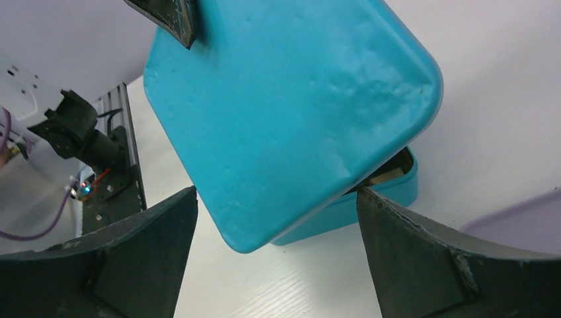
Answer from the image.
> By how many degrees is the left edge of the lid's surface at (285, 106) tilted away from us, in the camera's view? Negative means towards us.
37
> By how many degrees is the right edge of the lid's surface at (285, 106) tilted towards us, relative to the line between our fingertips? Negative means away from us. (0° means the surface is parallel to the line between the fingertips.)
38
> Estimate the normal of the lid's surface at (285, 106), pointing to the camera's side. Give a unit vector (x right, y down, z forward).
(-0.62, 0.18, -0.77)
